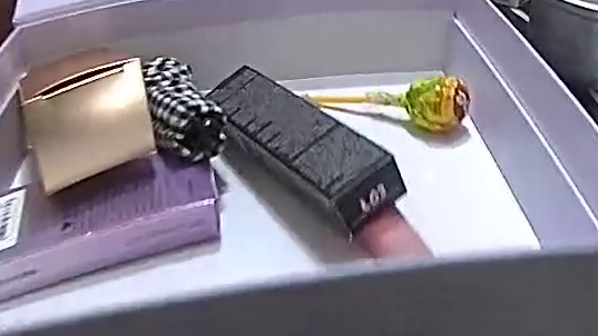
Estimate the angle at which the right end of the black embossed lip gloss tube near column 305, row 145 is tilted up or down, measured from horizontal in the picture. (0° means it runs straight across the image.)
down by 37 degrees

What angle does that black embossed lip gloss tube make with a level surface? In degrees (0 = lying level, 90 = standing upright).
3 degrees

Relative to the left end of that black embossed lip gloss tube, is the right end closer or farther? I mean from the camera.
closer

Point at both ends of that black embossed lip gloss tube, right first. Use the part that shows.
column 391, row 213 and column 218, row 80

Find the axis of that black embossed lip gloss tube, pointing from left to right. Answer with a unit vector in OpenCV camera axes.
[0.48, 0.40, -0.78]

